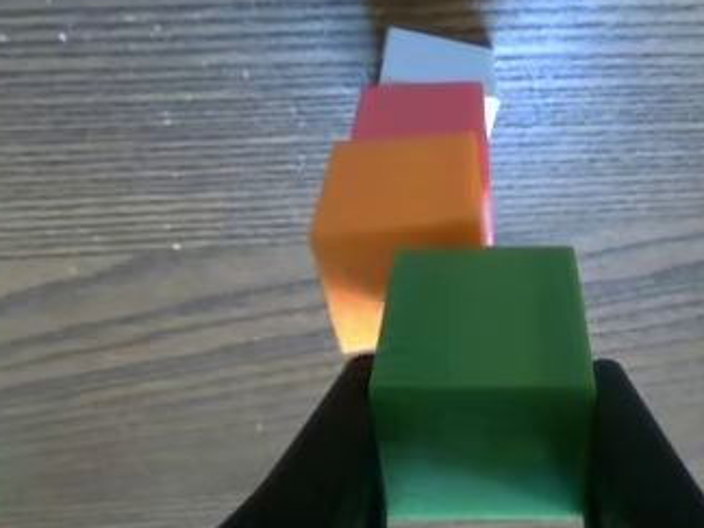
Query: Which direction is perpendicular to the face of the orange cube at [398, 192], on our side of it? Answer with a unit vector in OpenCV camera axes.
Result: x=-0.22, y=-0.68, z=-0.70
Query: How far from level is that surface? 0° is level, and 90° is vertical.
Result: 84 deg.
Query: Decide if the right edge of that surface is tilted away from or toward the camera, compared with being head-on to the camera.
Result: Toward the camera.
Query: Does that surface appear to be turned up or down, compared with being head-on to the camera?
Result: Up.
